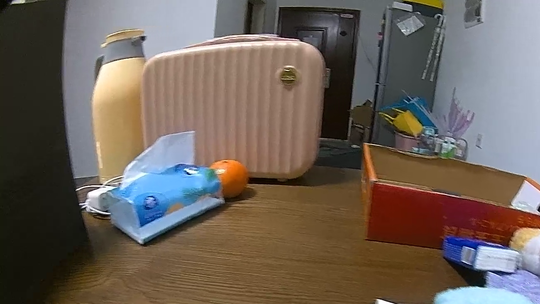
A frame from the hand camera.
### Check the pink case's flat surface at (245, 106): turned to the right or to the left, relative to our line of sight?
Left

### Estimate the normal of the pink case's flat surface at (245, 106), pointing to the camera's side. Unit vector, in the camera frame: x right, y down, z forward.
x=-0.17, y=0.22, z=-0.96

